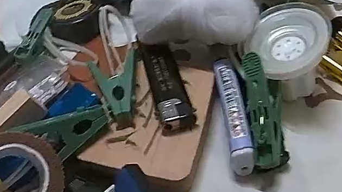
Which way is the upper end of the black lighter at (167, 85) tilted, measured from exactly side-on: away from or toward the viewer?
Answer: away
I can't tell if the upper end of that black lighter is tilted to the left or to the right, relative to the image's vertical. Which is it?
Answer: left
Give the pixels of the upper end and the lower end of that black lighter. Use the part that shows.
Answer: (150, 39) and (181, 132)
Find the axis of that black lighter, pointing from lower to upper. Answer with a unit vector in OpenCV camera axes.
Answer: x=-0.24, y=-0.71, z=0.66
